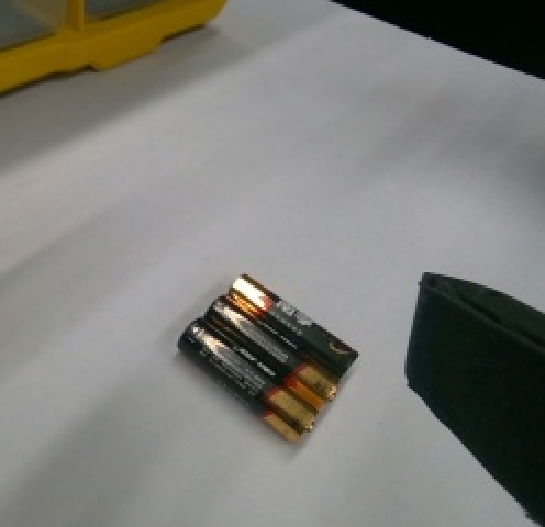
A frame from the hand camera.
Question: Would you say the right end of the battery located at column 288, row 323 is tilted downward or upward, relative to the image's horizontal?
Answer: Downward

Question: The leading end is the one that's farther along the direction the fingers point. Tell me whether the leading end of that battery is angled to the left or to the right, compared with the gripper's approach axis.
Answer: To the left

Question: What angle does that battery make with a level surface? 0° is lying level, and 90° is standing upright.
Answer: 4 deg

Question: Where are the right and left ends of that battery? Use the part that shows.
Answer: column 348, row 367 and column 233, row 282

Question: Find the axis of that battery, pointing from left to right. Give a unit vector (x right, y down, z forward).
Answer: [0.80, 0.59, -0.08]

